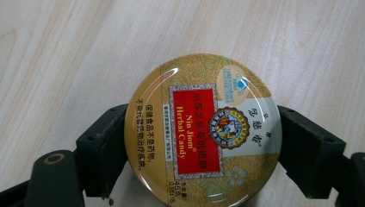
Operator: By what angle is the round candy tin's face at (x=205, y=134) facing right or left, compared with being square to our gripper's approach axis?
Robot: right by 1°
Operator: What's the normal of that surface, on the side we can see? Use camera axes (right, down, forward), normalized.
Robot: [0.02, -0.15, -0.99]
